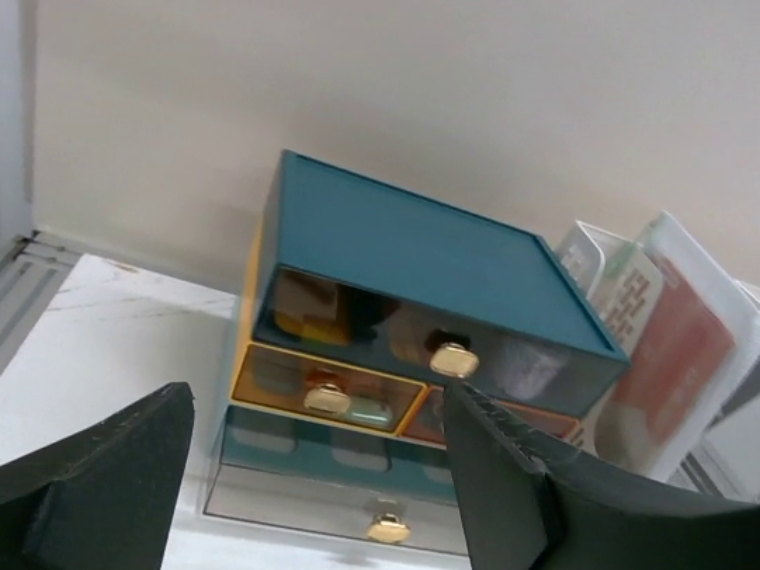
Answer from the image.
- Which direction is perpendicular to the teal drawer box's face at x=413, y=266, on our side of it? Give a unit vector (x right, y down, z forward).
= x=0.39, y=-0.79, z=-0.48
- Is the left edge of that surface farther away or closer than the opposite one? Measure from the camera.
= closer
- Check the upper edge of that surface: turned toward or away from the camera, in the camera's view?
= away
